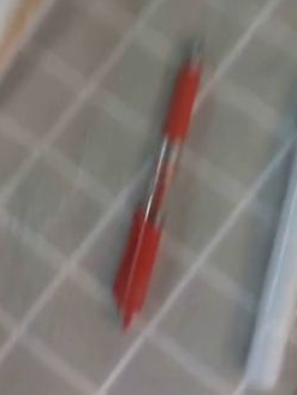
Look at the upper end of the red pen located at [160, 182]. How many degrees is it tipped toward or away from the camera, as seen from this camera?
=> Away from the camera by 6°.
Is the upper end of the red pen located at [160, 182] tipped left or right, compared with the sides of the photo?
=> Right.
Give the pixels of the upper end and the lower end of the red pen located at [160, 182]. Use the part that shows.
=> [201, 38] and [119, 328]
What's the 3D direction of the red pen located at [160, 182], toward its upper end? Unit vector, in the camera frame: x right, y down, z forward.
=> [0.27, -0.96, 0.08]
